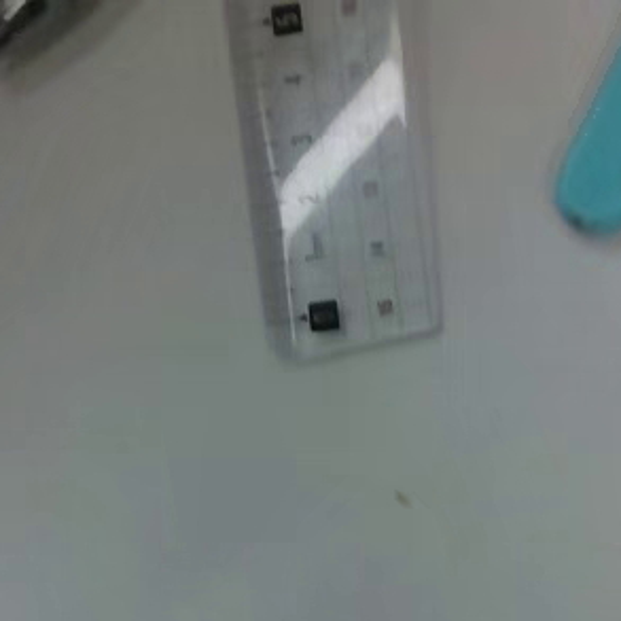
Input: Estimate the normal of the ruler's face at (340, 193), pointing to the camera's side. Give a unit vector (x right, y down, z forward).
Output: x=-0.15, y=-0.14, z=-0.98
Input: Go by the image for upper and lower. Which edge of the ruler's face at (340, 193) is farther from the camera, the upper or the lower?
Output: Upper
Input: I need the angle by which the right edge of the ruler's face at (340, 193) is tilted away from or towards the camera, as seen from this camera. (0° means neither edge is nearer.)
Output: Towards by 8°
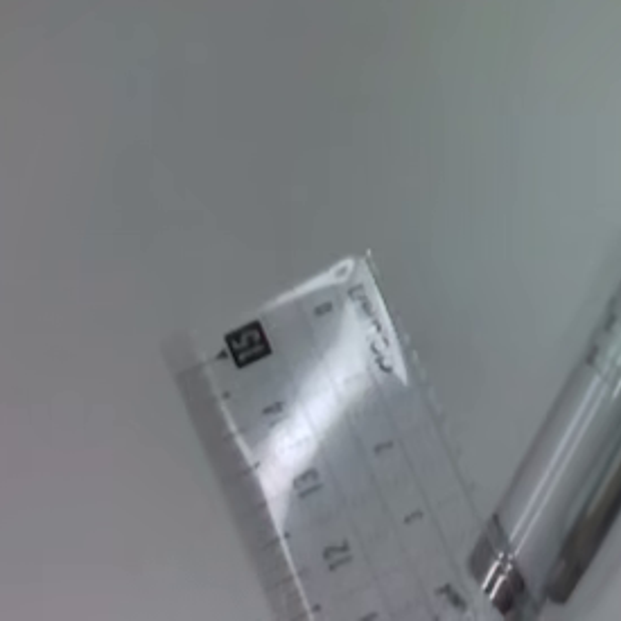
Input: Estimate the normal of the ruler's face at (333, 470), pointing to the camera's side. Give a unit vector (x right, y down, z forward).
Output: x=-0.34, y=-0.16, z=-0.93
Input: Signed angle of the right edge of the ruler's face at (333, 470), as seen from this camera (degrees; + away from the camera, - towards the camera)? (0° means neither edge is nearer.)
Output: -19
